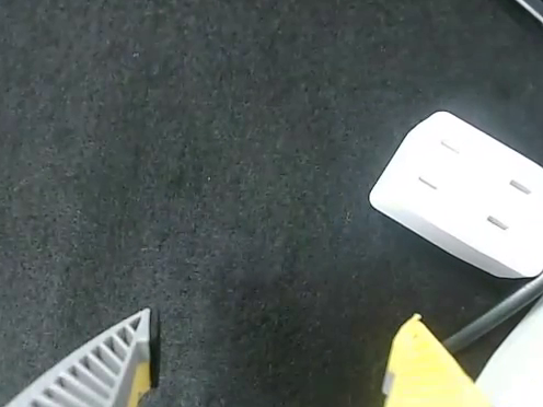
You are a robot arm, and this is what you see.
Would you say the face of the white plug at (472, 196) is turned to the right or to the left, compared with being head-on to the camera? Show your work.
Normal (right, down, forward): [0.09, -0.12, -0.99]
Result: Right.
